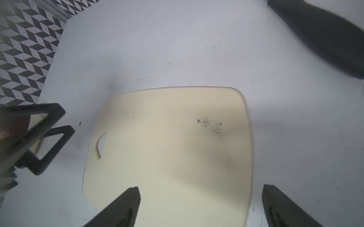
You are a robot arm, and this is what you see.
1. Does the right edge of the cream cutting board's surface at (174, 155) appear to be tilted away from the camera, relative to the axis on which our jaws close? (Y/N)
N
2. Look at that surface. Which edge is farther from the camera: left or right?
Left
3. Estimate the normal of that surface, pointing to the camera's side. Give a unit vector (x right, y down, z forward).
[-0.44, -0.26, -0.86]
